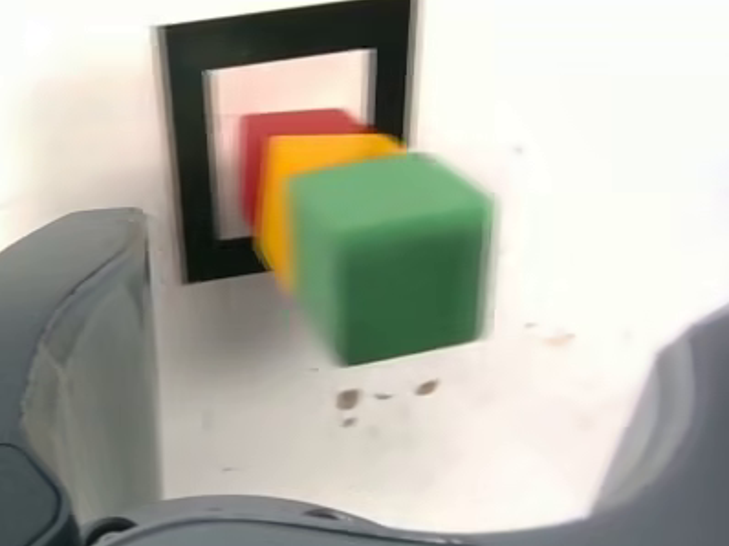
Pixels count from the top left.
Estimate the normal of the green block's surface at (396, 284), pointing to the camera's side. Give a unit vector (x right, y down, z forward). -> (0.38, 0.47, -0.80)
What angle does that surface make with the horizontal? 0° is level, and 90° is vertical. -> 1°
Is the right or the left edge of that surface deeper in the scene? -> The right edge
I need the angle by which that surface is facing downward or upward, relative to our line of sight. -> 32° downward
